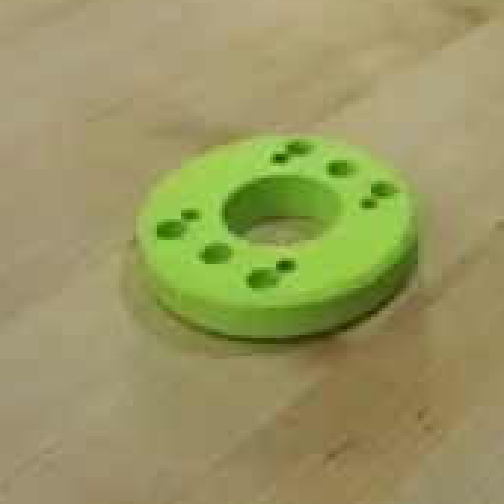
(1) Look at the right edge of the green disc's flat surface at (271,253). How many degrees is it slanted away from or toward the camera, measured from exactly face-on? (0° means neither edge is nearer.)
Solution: Toward by 7°.
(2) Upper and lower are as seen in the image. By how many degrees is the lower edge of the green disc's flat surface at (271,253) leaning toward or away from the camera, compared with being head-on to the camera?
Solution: Toward by 47°.
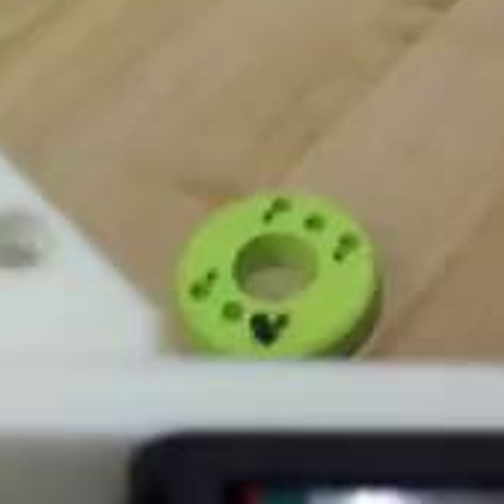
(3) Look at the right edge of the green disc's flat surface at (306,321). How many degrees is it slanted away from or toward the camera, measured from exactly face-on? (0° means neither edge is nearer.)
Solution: Toward by 8°.
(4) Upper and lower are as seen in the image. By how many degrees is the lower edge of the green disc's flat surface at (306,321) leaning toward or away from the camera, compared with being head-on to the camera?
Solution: Toward by 35°.
